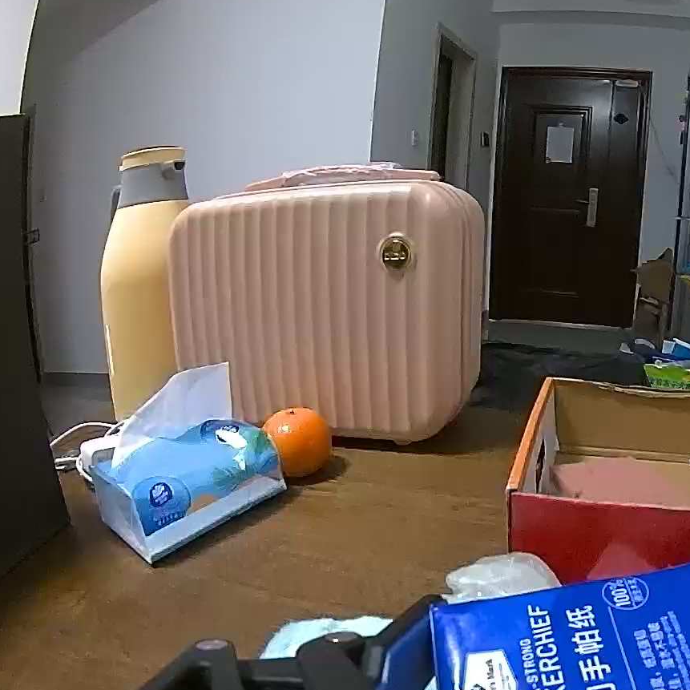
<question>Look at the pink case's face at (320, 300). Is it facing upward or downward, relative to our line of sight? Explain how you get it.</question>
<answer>Normal (right, down, forward): [-0.41, 0.22, -0.88]
Result: down</answer>
